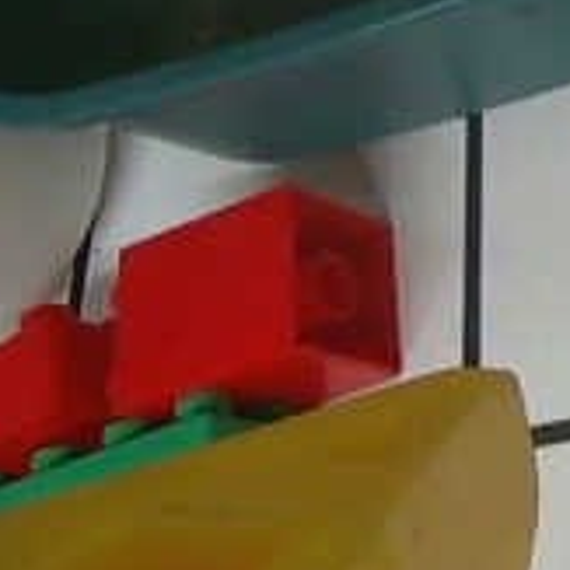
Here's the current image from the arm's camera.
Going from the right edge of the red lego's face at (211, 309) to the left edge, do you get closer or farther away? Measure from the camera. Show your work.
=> Normal (right, down, forward): (-0.63, -0.21, -0.75)
Result: Farther away
